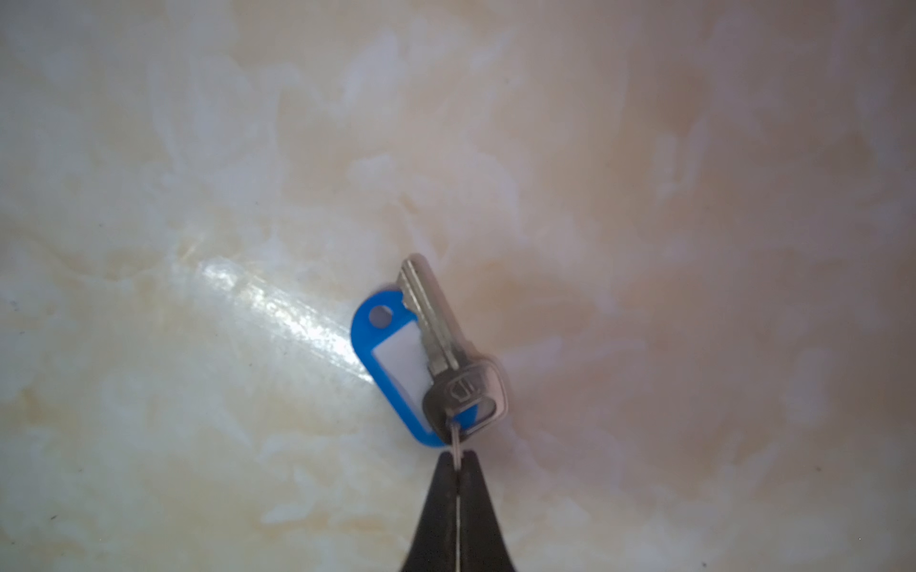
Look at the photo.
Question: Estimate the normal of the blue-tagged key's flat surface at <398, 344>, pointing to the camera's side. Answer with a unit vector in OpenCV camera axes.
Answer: [-0.05, 0.16, -0.99]

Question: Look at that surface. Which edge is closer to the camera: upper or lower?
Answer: the upper edge

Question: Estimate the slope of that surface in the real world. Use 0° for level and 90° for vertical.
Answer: 6 deg

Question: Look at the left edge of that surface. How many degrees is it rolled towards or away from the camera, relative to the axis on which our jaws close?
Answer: 4 deg away from the camera

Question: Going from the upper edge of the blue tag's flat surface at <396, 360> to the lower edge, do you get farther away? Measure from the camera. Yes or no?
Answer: yes

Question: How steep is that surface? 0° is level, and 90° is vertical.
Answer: 4 deg

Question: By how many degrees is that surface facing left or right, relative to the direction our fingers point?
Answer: 0 deg

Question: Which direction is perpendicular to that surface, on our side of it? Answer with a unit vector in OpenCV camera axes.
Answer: [0.02, 0.18, -0.98]

